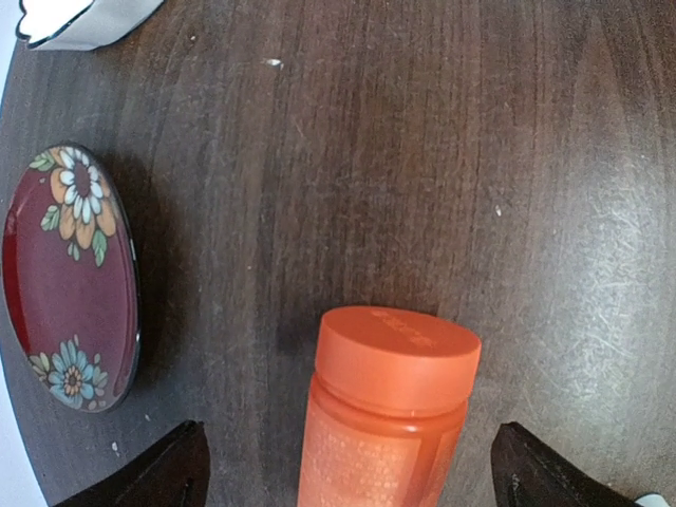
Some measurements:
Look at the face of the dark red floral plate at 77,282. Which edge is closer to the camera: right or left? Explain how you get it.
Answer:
Normal (right, down, forward): x=-0.23, y=0.07, z=-0.97
Result: right
